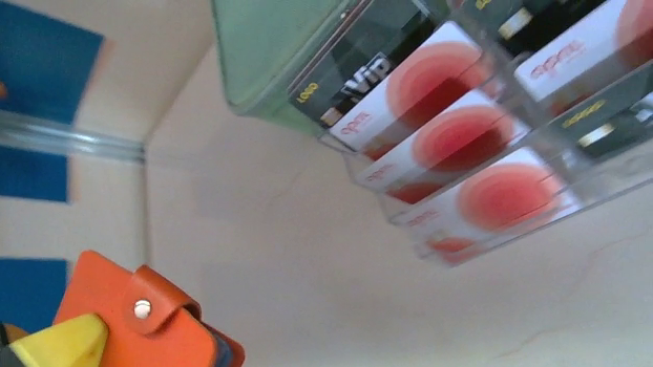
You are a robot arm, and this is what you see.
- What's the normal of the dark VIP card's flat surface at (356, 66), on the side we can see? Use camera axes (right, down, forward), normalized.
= x=-0.18, y=0.64, z=-0.75
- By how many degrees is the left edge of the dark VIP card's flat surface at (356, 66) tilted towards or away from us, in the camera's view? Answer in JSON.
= {"direction": "away", "degrees": 8}
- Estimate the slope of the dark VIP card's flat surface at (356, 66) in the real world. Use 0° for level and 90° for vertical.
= 59 deg.
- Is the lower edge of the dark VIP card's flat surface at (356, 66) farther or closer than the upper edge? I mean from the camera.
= Farther.
